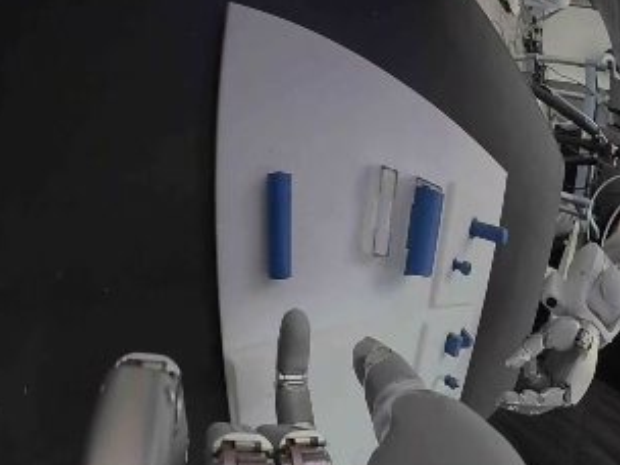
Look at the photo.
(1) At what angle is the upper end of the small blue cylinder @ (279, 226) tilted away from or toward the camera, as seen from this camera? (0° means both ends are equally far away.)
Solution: 6 degrees toward the camera
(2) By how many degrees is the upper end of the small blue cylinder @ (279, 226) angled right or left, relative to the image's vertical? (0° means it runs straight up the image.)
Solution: 0 degrees
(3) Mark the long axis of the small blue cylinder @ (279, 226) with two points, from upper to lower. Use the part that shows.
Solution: (279, 172) and (280, 278)
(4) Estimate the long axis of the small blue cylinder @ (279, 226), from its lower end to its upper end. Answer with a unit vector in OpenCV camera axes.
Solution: (0.02, -0.99, -0.12)
